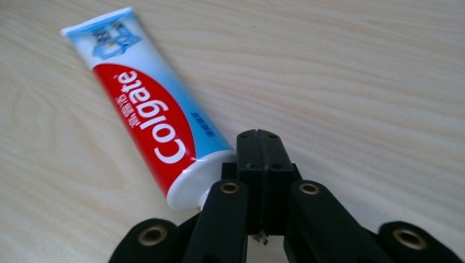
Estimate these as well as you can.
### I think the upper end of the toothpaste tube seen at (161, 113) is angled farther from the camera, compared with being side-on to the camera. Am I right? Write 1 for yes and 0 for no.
1

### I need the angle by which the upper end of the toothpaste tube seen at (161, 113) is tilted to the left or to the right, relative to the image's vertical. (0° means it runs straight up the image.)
32 deg to the left

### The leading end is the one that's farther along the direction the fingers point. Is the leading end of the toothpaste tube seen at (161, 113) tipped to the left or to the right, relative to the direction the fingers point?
to the left

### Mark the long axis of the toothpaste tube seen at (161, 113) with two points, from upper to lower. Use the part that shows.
(98, 13) and (214, 197)

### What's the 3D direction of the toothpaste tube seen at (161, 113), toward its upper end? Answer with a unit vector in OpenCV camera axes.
(-0.55, -0.68, 0.49)

